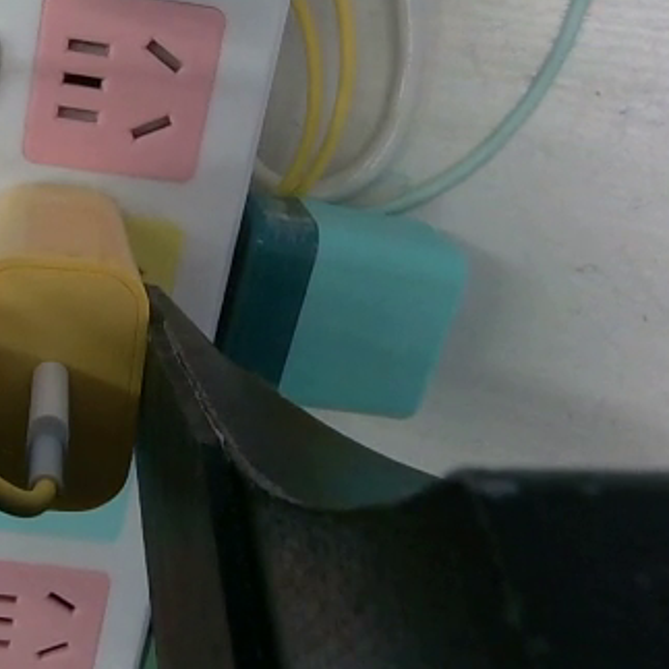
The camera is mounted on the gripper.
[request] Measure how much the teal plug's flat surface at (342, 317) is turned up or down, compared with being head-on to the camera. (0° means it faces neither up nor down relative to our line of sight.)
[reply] 22° down
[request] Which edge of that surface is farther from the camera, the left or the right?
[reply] right
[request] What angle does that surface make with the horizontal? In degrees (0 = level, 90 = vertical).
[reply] 29°
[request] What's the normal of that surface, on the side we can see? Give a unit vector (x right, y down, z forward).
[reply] x=0.29, y=0.37, z=-0.88
